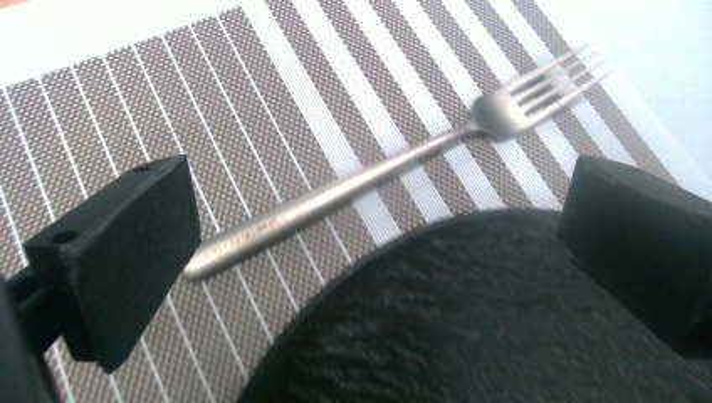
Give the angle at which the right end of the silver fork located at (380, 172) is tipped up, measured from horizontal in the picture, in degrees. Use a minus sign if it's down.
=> 26
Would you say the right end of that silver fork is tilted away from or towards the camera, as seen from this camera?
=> away from the camera
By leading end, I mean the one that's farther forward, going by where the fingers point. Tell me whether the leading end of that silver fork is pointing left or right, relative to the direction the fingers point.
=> right
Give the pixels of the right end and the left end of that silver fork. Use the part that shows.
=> (603, 62) and (182, 271)
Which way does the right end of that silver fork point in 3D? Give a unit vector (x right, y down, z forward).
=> x=0.86, y=-0.44, z=0.25
